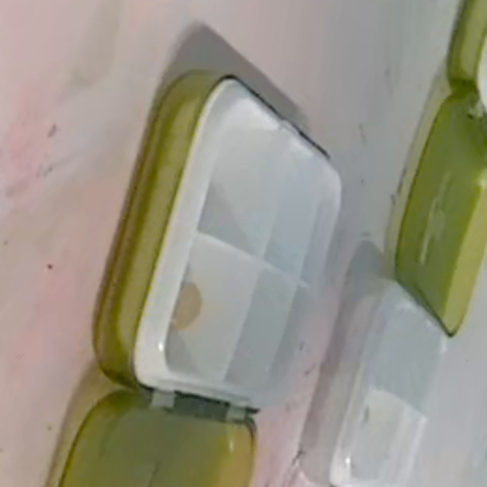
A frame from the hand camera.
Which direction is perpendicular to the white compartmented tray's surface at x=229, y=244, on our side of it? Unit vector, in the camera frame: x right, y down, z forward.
[0.82, 0.21, -0.53]
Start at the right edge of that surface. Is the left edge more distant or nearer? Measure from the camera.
Nearer
